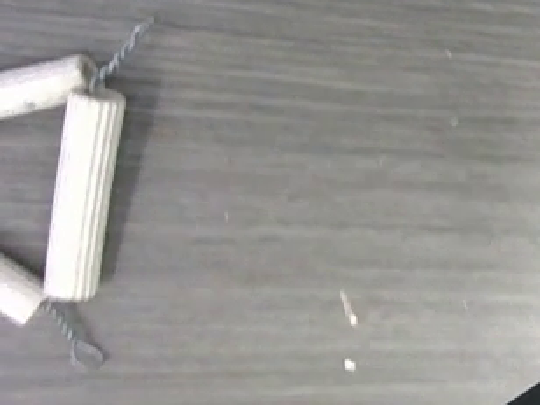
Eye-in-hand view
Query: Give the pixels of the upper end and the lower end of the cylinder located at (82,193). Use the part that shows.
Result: (95,88) and (68,300)
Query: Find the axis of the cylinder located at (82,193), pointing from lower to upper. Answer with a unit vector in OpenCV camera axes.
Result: (0.15, -0.92, -0.37)
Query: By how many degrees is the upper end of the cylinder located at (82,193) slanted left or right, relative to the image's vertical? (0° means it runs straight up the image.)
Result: 7° right
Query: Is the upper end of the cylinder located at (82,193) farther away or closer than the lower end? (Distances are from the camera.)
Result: closer
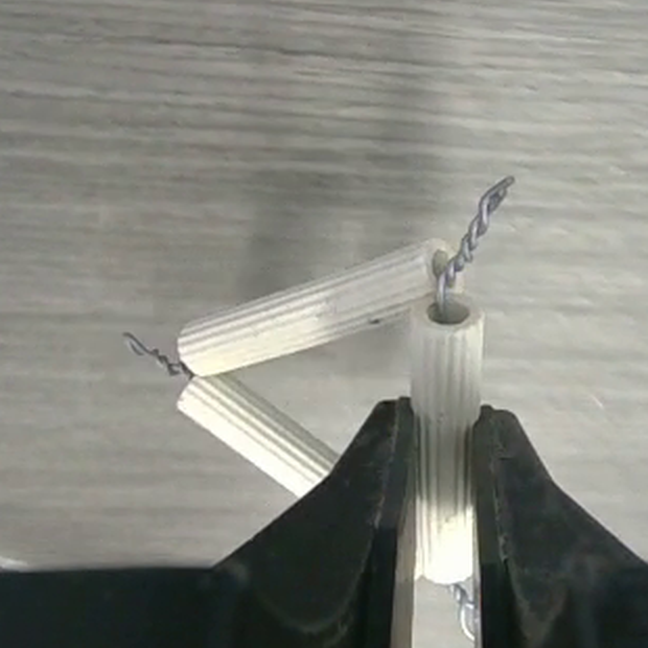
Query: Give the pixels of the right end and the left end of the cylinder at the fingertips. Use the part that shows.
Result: (453,266) and (181,360)
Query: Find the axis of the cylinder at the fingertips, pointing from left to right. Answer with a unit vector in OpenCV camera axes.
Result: (0.71, -0.24, -0.67)
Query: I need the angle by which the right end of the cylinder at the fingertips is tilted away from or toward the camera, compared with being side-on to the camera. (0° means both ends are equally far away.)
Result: 43° toward the camera
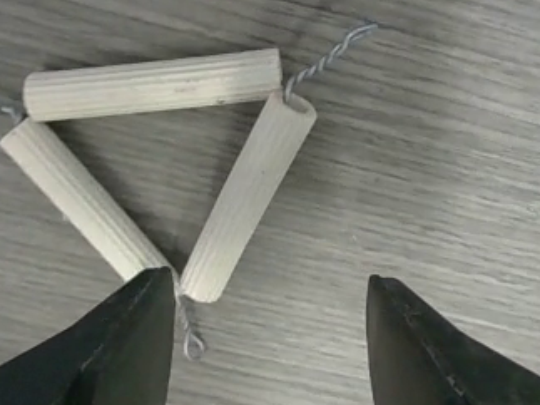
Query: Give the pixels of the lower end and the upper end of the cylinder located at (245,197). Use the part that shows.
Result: (193,298) and (297,96)
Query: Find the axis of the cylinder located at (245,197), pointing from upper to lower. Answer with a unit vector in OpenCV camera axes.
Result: (-0.42, 0.78, 0.46)
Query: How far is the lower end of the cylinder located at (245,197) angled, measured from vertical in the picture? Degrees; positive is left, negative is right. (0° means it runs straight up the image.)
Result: 27
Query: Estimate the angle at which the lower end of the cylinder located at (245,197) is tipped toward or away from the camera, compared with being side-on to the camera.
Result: 28° away from the camera
